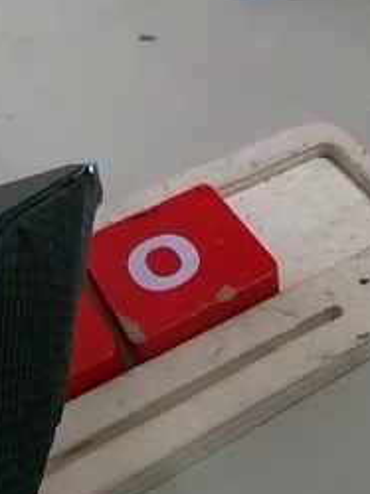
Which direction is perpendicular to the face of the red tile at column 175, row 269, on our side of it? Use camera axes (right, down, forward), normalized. [-0.11, -0.67, -0.74]
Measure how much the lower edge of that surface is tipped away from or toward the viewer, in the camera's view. toward the viewer by 41 degrees
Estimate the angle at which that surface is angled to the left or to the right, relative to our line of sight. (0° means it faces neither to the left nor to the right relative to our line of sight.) to the left by 9 degrees
